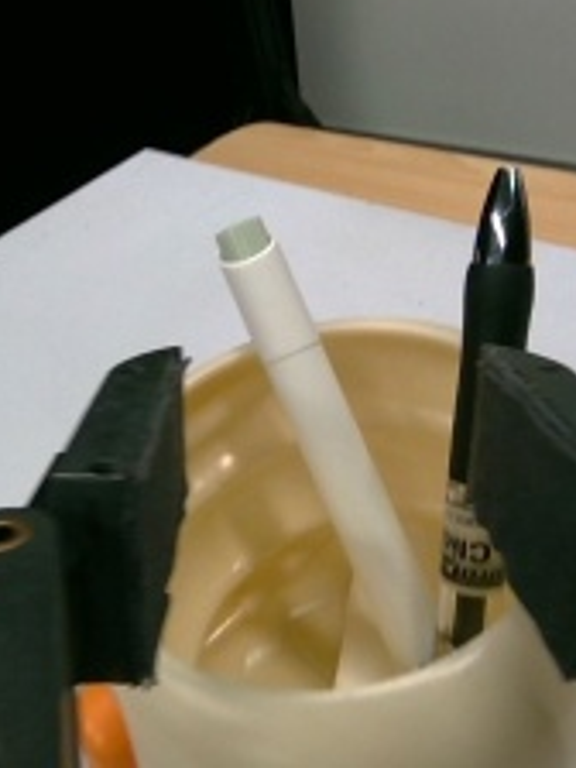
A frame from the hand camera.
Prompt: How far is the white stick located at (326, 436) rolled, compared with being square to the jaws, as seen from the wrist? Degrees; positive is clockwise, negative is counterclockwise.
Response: -25

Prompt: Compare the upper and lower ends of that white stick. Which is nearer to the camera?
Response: upper

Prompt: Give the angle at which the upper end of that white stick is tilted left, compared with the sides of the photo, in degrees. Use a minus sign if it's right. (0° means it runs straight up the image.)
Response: 24

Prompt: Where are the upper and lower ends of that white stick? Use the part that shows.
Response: (234, 226) and (426, 662)

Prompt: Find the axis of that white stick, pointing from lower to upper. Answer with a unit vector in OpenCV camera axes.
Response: (-0.40, -0.91, -0.14)

